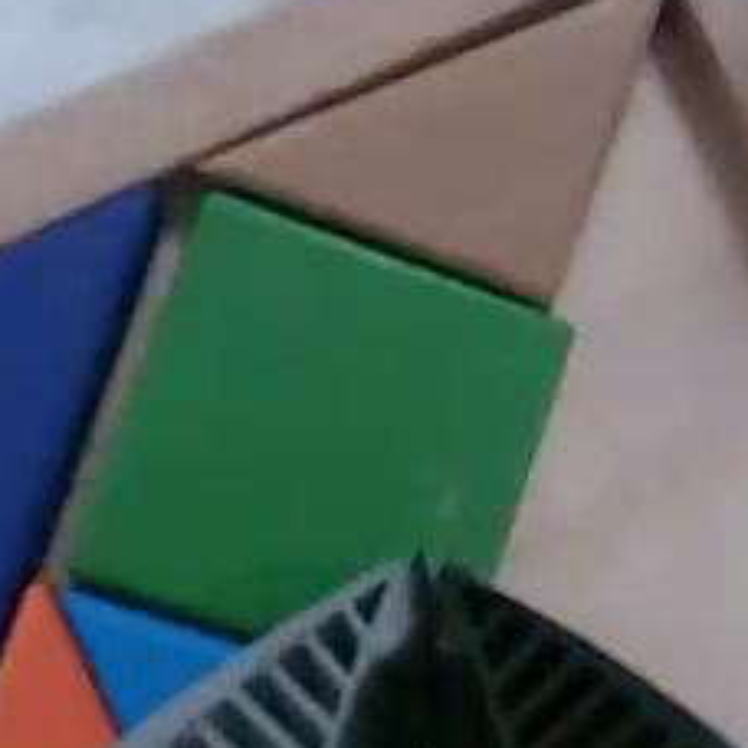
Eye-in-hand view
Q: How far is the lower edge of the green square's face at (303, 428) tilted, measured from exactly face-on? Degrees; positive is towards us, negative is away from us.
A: 5
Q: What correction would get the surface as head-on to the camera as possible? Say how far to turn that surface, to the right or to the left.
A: turn it right by 3°
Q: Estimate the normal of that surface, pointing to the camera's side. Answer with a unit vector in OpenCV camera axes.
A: x=-0.01, y=-0.13, z=-0.99
